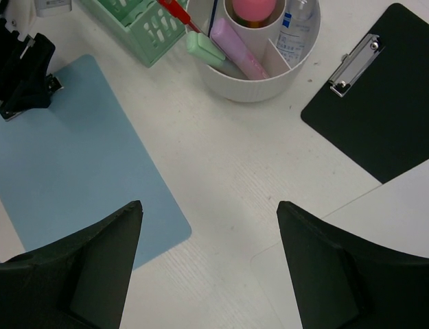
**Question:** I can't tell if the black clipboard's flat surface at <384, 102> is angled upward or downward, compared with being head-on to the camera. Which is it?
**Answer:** upward

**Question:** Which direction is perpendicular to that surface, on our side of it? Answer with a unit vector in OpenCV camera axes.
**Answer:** x=-0.05, y=-0.10, z=-0.99

